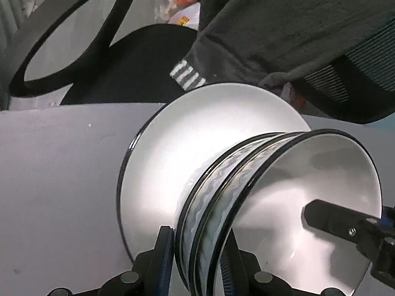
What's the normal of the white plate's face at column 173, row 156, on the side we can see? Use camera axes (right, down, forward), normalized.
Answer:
(0.35, 0.01, -0.94)
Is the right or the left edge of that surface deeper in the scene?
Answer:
The right edge.
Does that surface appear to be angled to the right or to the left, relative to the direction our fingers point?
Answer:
To the right.
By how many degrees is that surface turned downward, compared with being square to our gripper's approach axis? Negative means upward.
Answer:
-9
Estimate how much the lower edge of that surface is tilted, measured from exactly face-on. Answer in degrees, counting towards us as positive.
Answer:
-2
